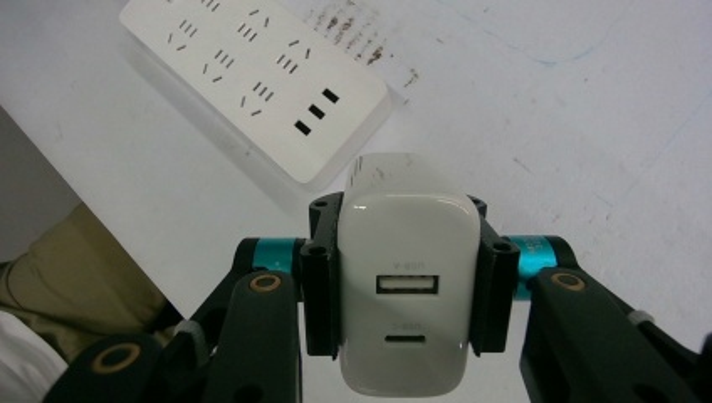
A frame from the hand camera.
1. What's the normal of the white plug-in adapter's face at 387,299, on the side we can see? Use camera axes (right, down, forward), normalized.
(-0.01, 0.29, -0.96)
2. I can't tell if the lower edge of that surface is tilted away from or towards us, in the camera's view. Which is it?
away
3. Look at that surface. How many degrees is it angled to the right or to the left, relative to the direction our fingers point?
1° left
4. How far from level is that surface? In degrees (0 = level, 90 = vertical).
28°
